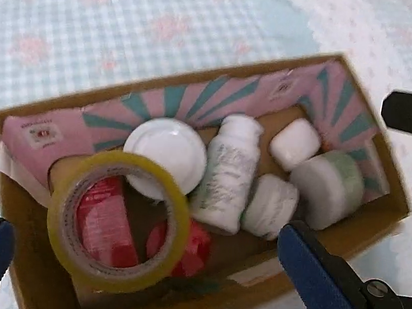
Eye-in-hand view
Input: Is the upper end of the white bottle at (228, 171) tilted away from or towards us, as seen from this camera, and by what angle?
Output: 23 degrees away from us
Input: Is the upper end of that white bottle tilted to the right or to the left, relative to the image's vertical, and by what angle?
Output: 17 degrees to the right
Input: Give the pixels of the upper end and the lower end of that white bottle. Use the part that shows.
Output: (245, 115) and (210, 227)
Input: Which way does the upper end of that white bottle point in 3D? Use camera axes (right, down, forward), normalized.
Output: [0.30, -0.87, 0.40]
